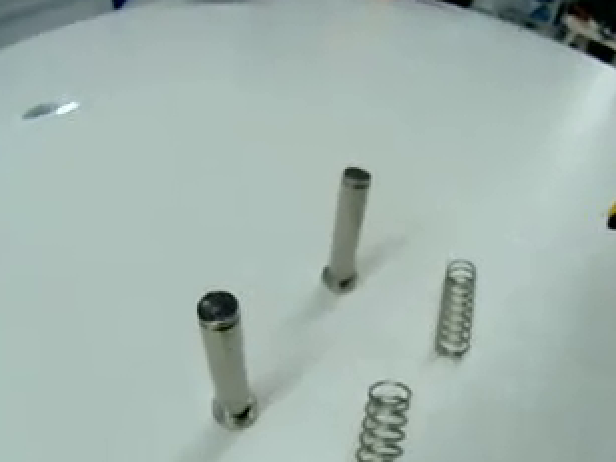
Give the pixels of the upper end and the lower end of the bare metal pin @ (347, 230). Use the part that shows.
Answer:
(356, 168) and (338, 292)
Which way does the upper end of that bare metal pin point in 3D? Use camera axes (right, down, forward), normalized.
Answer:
x=0.05, y=-0.78, z=-0.63
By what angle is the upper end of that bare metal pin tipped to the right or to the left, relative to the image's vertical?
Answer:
right by 8°
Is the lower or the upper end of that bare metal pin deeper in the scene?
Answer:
lower
